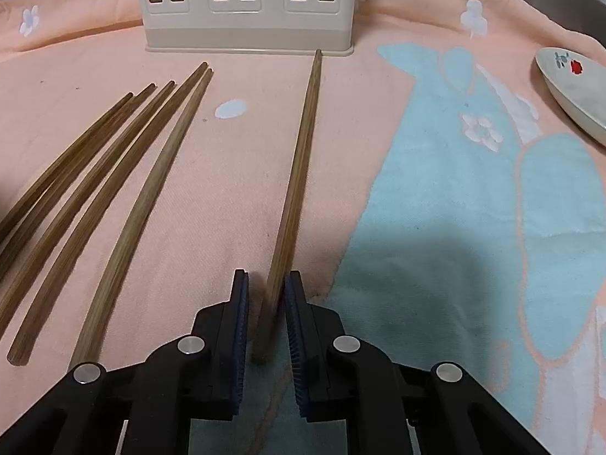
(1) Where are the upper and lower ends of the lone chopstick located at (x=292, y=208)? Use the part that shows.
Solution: (x=320, y=51) and (x=258, y=364)
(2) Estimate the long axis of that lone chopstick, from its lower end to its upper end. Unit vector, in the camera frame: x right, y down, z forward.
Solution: (0.13, -0.80, 0.59)
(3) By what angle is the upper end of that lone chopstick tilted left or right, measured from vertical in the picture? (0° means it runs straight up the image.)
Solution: 11° right
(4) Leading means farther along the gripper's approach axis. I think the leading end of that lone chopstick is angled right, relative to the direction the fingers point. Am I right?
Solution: yes
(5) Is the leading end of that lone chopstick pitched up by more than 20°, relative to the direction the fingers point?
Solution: yes
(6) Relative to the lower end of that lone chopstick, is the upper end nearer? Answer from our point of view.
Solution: no
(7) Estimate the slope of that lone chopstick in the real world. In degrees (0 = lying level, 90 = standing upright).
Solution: 0°
